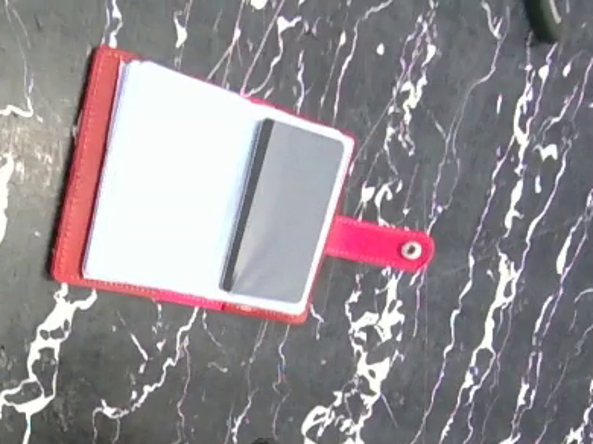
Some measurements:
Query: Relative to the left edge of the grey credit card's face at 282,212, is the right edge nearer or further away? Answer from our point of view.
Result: further away
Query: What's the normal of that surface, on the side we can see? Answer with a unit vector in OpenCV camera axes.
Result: (0.71, 0.06, -0.70)
